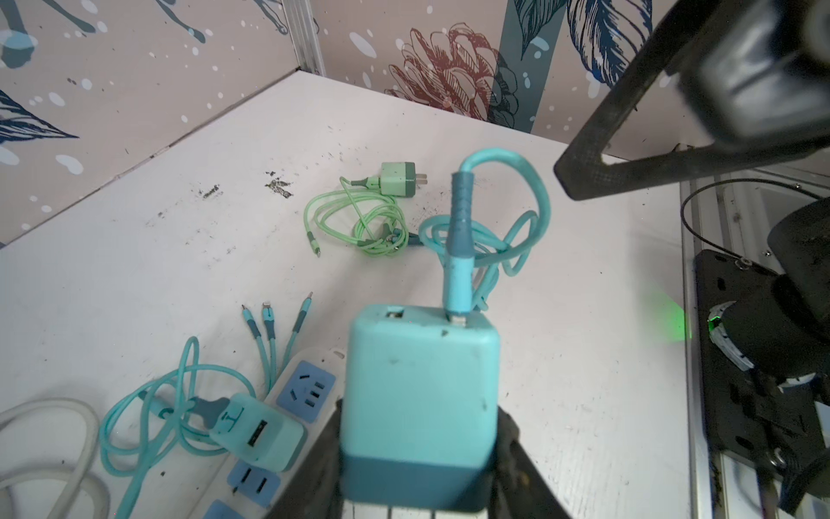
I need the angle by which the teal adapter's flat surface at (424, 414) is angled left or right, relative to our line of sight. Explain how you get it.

Normal (right, down, forward): x=-0.03, y=0.03, z=-1.00
Result: 0 degrees.

